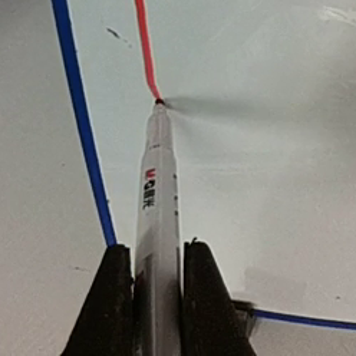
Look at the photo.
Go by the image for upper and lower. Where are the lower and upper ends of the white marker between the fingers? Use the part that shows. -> (155, 355) and (161, 101)
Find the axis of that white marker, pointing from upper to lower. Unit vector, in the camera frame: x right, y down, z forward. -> [0.02, 0.50, -0.87]
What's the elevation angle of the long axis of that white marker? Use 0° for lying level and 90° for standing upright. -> 38 deg
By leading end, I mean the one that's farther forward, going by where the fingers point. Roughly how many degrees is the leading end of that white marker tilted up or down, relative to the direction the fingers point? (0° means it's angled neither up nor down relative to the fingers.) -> Down by 16 deg
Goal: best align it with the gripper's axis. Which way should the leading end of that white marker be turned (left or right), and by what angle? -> Turn it left by 1 deg
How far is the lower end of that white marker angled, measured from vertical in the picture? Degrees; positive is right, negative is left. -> -1
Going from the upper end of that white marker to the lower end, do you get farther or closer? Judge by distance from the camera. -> Closer
